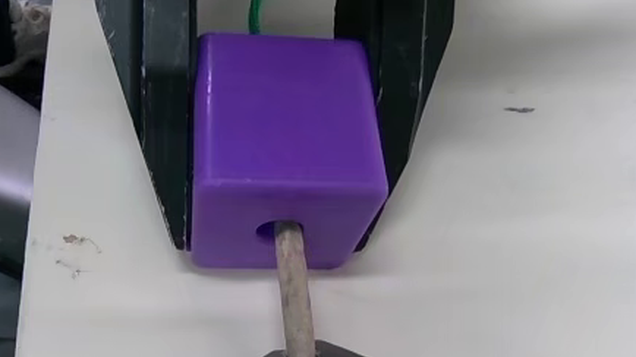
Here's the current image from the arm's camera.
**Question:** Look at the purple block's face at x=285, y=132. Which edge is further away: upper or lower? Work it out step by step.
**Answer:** Normal (right, down, forward): x=0.23, y=-0.54, z=-0.81
Result: upper

